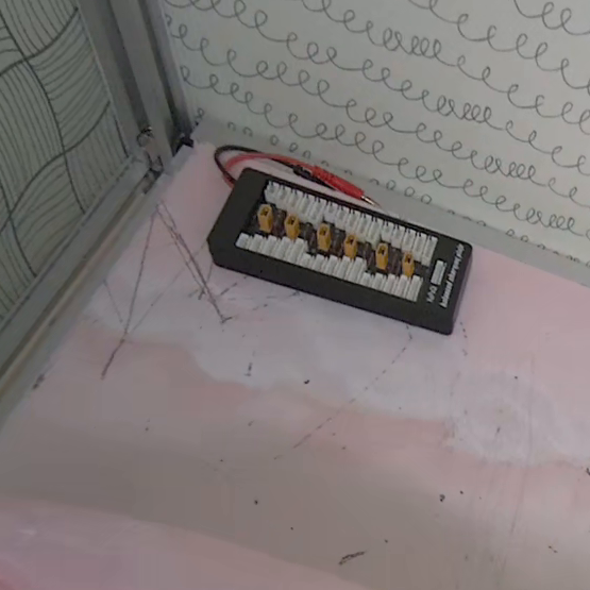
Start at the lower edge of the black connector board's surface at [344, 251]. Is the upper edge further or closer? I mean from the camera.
Further.
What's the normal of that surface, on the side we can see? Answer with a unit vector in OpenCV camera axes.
[-0.06, -0.68, -0.73]
